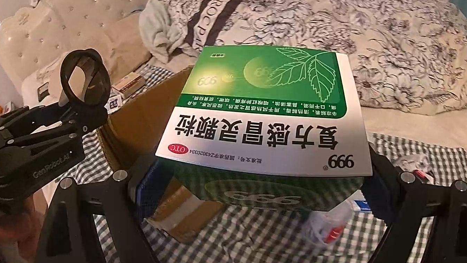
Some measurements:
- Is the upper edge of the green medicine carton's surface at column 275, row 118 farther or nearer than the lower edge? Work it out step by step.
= Normal (right, down, forward): x=-0.11, y=-0.48, z=-0.87
Result: farther
